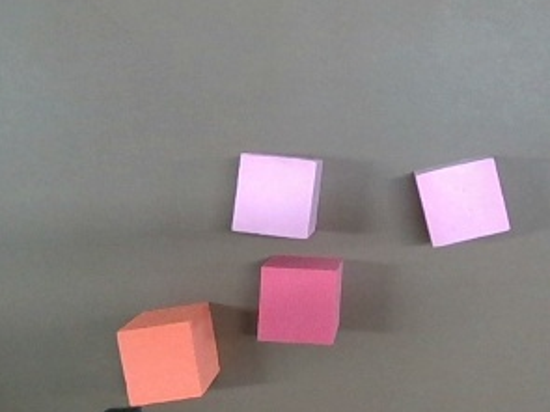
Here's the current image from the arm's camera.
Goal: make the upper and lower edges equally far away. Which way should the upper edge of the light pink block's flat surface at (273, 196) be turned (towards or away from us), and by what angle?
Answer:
turn it away from us by 4°
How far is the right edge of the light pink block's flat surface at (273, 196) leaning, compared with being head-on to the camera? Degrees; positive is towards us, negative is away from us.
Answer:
12
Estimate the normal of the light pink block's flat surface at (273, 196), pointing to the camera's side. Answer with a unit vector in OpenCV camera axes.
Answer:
[-0.20, 0.09, -0.98]
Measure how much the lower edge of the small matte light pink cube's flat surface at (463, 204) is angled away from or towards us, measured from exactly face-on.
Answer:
away from us by 5°
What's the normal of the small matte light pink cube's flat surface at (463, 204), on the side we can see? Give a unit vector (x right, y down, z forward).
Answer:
[-0.20, 0.08, -0.98]
